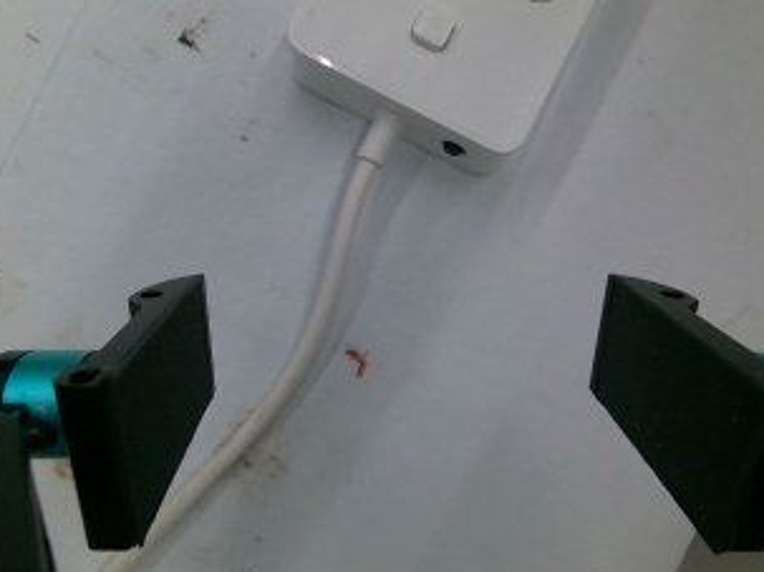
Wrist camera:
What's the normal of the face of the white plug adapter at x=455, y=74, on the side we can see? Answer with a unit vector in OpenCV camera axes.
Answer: (0.08, -0.04, -1.00)
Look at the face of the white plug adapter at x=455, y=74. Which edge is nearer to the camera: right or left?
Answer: Left.
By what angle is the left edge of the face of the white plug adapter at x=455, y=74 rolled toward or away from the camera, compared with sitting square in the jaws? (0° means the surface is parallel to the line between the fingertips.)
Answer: Toward by 2 deg.
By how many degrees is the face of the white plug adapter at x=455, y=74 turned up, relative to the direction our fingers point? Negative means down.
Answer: 18
